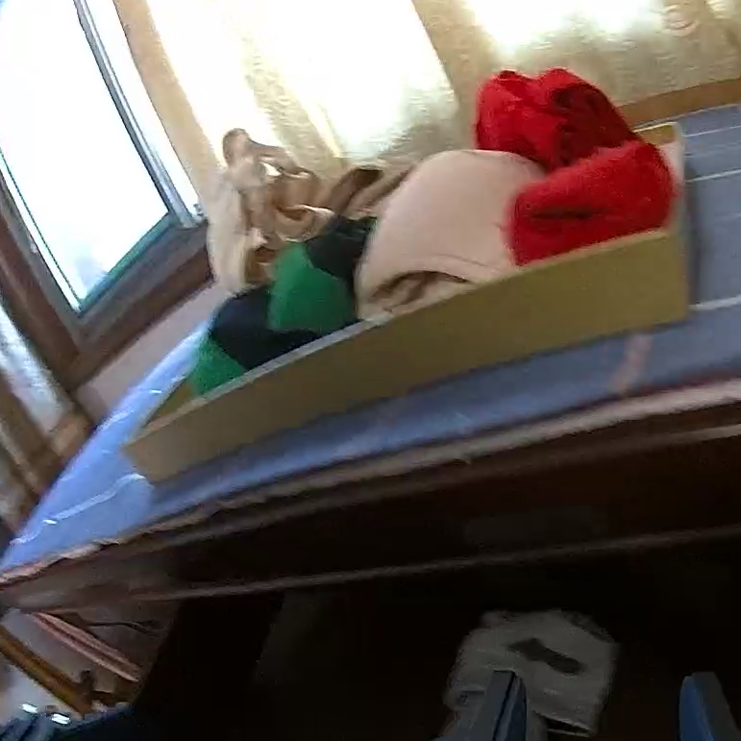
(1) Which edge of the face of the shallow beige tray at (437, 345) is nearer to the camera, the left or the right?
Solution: the right edge
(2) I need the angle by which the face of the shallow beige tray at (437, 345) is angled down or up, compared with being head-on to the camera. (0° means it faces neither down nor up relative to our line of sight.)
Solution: down by 31°
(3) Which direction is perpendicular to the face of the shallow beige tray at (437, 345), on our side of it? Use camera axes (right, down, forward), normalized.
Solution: [-0.39, 0.53, -0.75]
